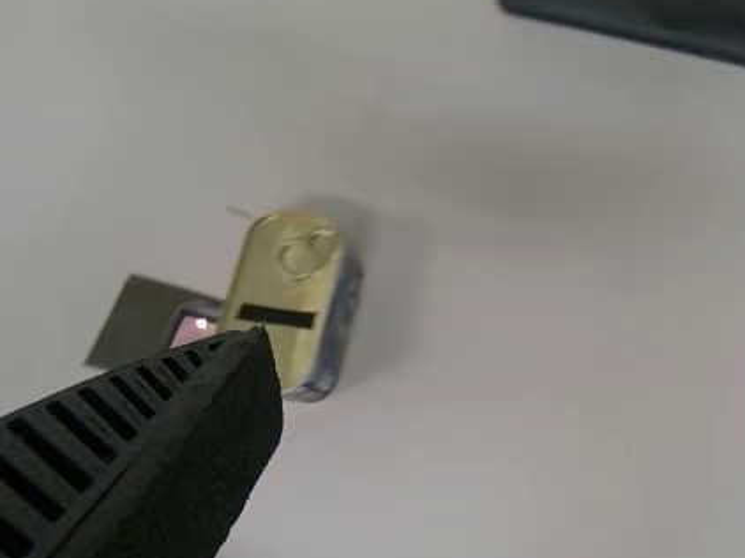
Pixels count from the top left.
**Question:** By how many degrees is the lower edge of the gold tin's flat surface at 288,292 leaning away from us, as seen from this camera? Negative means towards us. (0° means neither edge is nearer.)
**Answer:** -20

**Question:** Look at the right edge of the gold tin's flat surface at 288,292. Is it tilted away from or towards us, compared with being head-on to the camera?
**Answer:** Towards.

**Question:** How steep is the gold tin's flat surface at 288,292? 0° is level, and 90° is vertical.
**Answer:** 1 degree.

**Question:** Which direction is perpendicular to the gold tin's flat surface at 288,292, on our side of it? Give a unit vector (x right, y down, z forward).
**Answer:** (-0.26, -0.34, -0.90)

